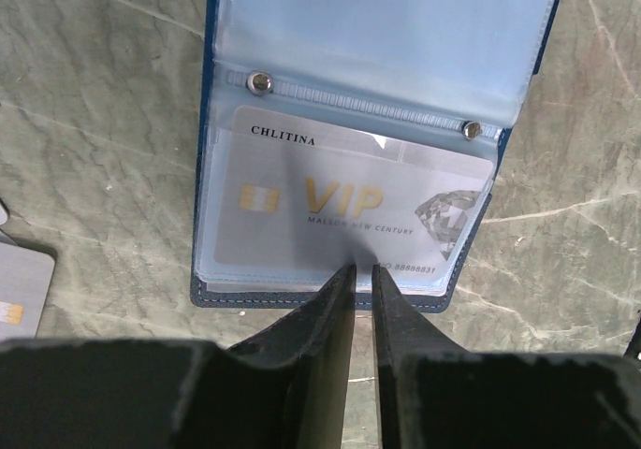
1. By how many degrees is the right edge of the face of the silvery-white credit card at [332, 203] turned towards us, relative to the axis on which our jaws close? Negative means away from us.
-14
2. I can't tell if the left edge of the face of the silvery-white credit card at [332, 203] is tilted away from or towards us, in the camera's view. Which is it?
Towards us.
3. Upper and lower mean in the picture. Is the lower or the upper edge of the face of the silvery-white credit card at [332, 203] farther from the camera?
The lower edge.
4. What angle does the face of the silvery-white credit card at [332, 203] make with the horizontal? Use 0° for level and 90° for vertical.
5 deg.
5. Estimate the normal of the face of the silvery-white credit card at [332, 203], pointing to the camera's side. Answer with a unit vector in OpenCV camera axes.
x=0.11, y=0.48, z=-0.87
